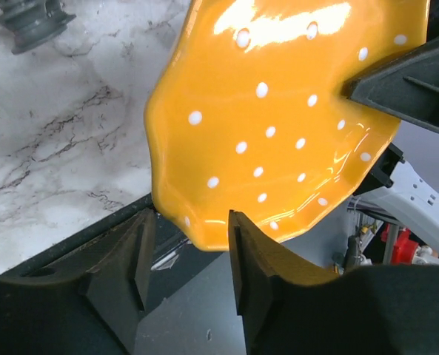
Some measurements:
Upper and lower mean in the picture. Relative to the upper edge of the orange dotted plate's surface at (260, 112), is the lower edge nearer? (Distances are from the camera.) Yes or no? No
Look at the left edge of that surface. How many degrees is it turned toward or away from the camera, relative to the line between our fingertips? Toward the camera by 29°
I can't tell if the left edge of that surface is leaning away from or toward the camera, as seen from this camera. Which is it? Toward the camera
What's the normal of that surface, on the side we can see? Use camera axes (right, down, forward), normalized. (0.52, 0.47, -0.71)
